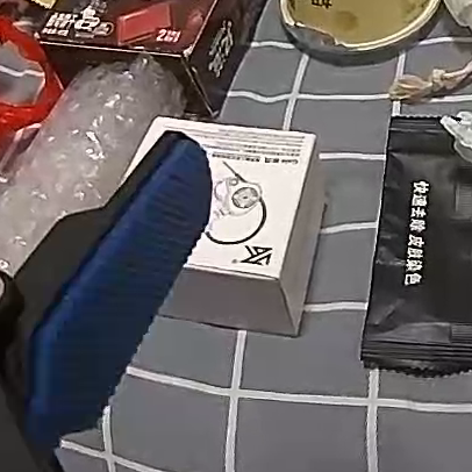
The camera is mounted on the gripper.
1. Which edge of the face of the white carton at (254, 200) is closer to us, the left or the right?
right
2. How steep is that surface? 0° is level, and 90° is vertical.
7 degrees
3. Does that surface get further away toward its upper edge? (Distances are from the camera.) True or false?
true
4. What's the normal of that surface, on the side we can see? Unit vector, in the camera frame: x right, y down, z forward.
[-0.20, -0.61, -0.77]
